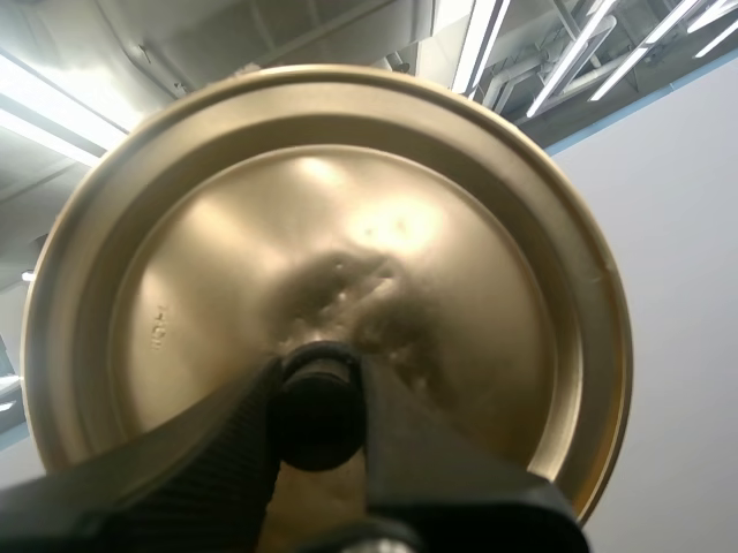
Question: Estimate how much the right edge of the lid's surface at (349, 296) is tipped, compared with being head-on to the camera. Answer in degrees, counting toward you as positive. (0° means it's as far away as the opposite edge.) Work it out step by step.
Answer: Normal (right, down, forward): (-0.01, 0.08, -1.00)
Result: 3

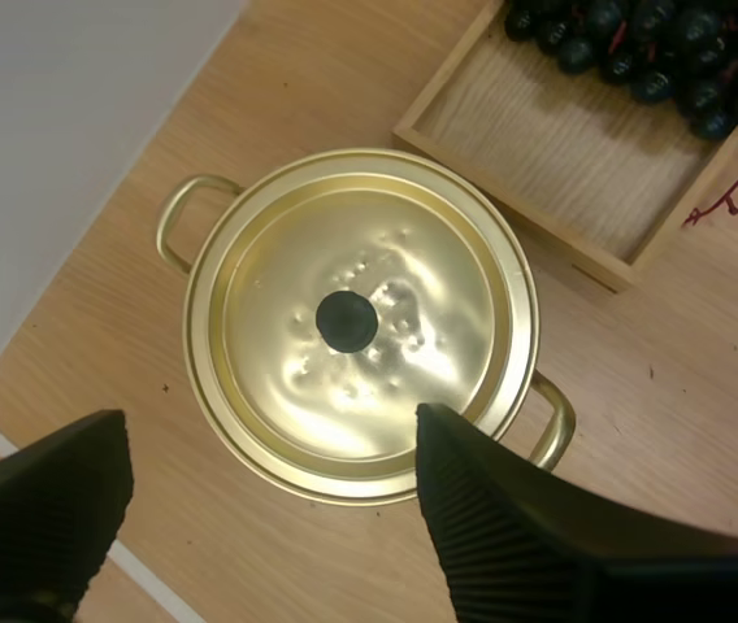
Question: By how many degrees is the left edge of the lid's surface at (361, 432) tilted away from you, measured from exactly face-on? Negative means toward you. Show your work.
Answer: Normal (right, down, forward): (-0.11, -0.07, -0.99)
Result: 7

